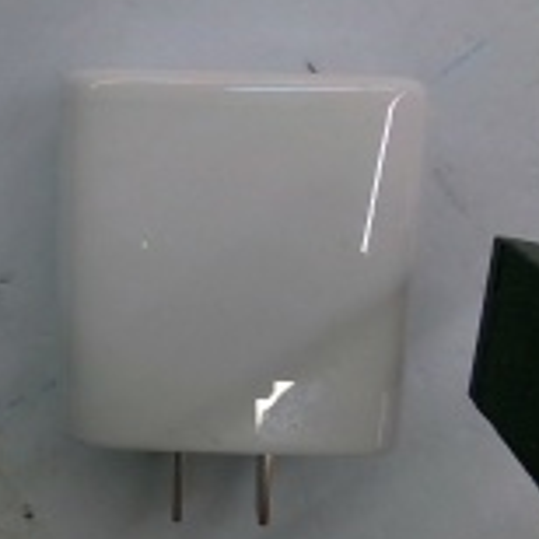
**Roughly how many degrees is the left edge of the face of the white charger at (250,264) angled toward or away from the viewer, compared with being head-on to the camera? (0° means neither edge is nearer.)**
5° toward

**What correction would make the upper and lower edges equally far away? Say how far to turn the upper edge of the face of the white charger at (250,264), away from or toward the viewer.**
turn it 6° away from the viewer

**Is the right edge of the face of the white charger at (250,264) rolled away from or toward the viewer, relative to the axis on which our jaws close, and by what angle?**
2° toward

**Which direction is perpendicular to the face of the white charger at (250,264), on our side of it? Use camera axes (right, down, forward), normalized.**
x=0.11, y=0.12, z=-0.99

